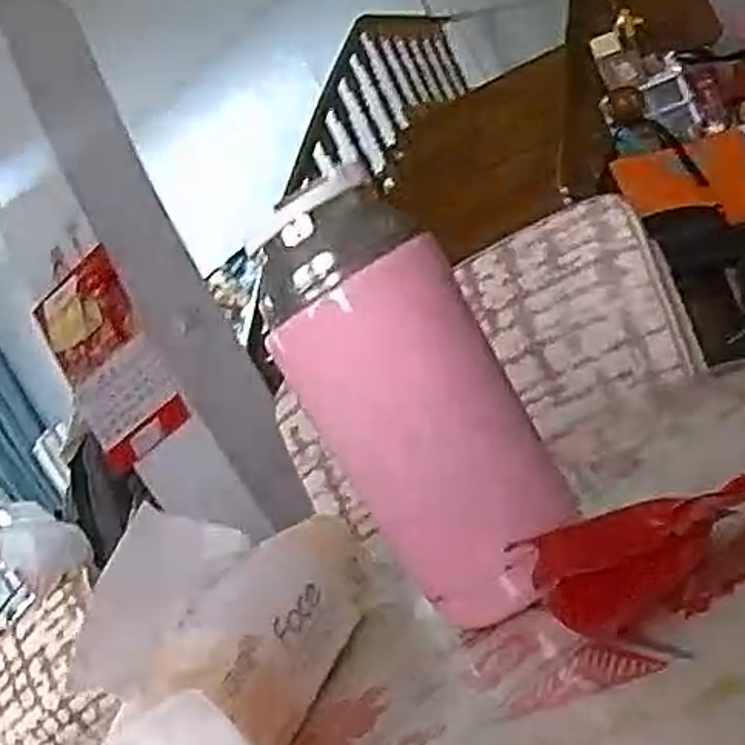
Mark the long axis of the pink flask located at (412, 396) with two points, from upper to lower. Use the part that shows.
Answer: (300, 192) and (535, 601)
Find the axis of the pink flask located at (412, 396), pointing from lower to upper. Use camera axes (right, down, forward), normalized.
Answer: [-0.53, -0.85, -0.01]
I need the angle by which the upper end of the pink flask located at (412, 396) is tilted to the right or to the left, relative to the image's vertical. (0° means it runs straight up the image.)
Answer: to the left by 30 degrees
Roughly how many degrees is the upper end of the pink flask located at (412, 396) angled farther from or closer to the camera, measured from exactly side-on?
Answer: closer to the camera by 3 degrees
